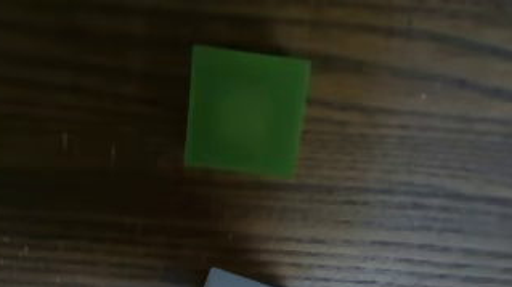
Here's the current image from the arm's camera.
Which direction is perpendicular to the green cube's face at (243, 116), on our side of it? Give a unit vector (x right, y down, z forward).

[0.07, 0.09, -0.99]

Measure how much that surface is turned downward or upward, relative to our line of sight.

3 deg down.

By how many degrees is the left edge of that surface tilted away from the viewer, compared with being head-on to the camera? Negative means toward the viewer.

-2

